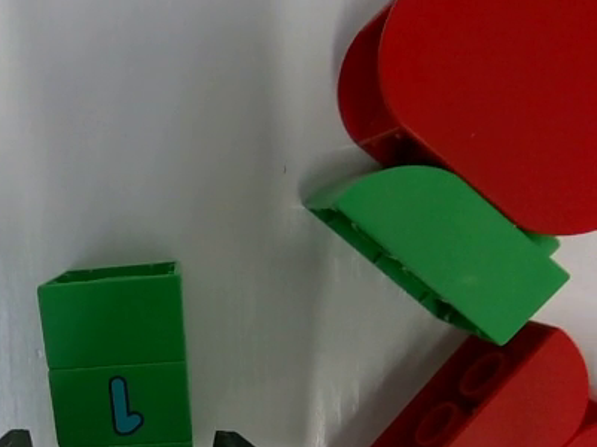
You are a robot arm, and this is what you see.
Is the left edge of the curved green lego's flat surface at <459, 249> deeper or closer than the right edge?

closer

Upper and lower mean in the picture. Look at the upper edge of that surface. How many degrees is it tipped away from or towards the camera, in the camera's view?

towards the camera by 6°

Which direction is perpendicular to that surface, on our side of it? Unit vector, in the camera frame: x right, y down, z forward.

x=0.17, y=0.04, z=-0.98

